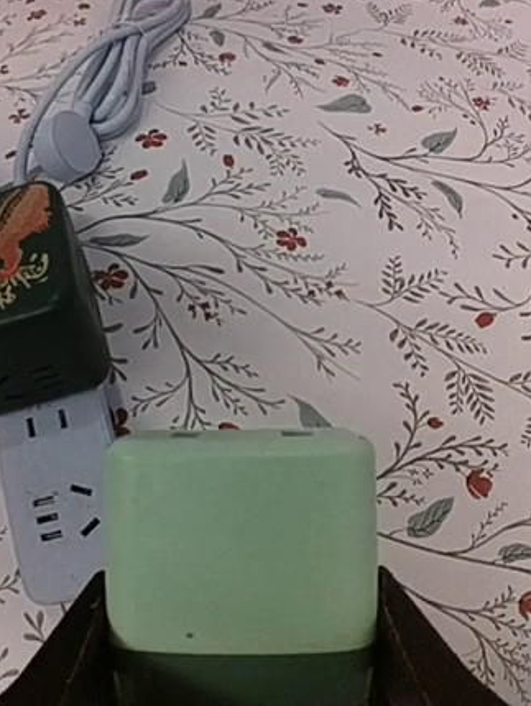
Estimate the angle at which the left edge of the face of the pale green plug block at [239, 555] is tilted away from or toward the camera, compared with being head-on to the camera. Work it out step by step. Normal (right, down, forward): (0.00, -0.07, -1.00)
Result: away by 3°
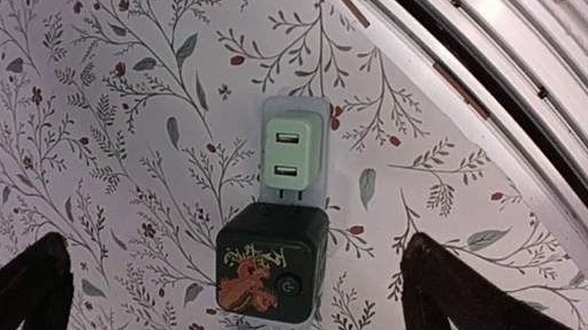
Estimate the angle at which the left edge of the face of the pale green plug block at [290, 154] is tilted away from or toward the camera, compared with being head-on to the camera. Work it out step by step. Normal (right, down, forward): (-0.17, 0.20, -0.97)
Result: away by 10°
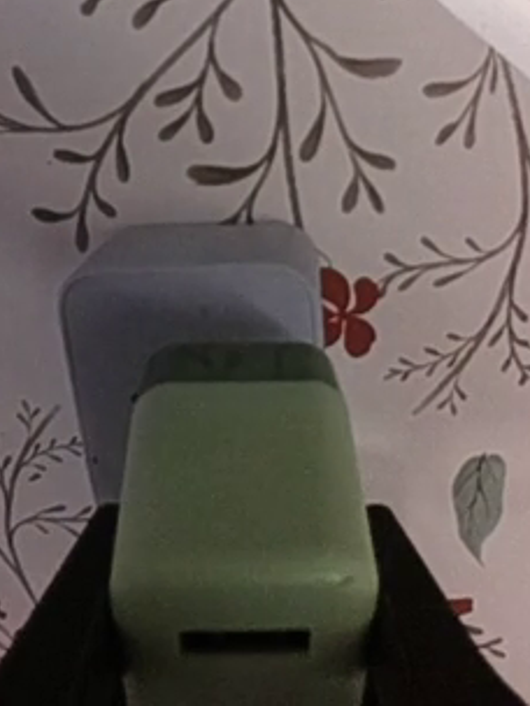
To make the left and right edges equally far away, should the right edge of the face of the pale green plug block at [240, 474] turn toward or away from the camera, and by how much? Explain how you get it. Normal (right, down, forward): (-0.04, -0.84, -0.54)
Result: turn it away from the camera by 5°
